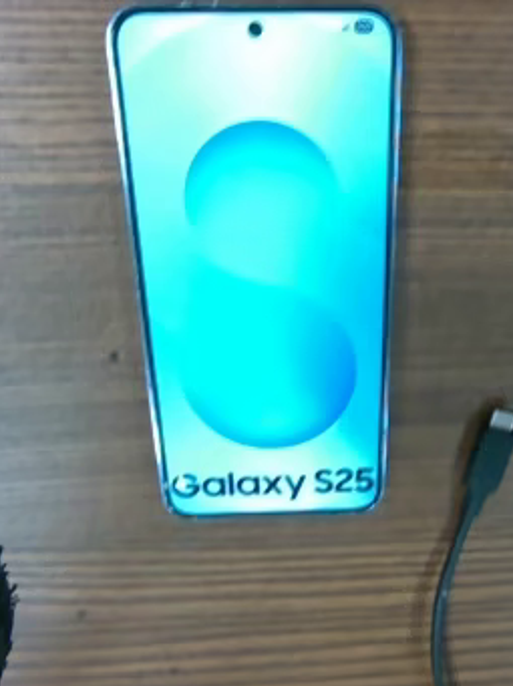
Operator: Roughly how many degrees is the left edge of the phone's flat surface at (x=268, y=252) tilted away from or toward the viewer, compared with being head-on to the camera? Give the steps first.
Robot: Normal (right, down, forward): [-0.03, 0.38, -0.93]
Result: away from the viewer by 1 degree
